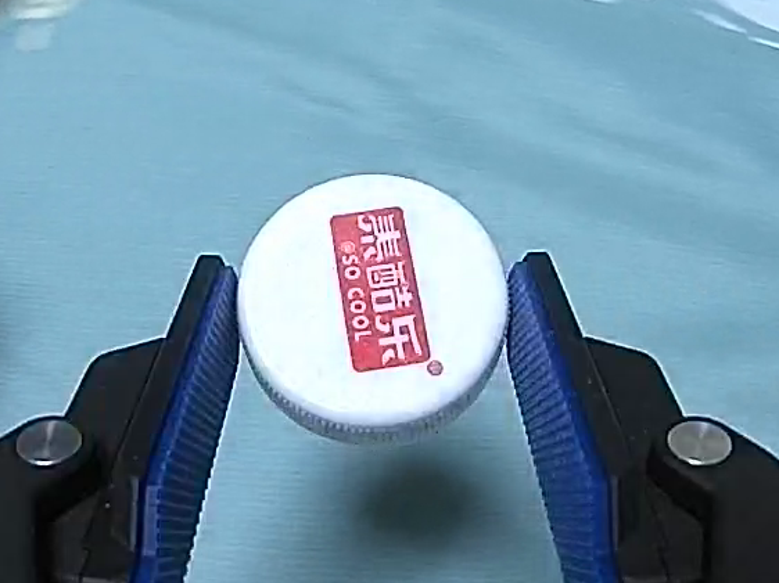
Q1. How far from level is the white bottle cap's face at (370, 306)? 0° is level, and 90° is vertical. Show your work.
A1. Normal (right, down, forward): x=0.03, y=-0.38, z=-0.92
Up: x=-0.03, y=-0.42, z=-0.91
Result: 4°

